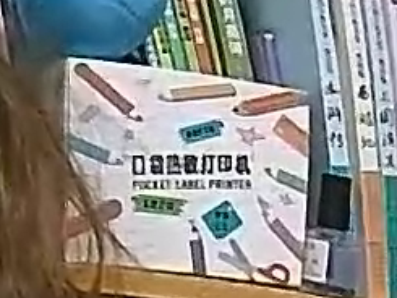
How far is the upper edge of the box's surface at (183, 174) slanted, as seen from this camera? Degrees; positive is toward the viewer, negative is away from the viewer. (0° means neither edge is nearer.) -1
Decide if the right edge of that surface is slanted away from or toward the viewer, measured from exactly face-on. Away.
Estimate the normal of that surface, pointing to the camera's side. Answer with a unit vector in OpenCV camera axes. (0.36, -0.04, -0.93)
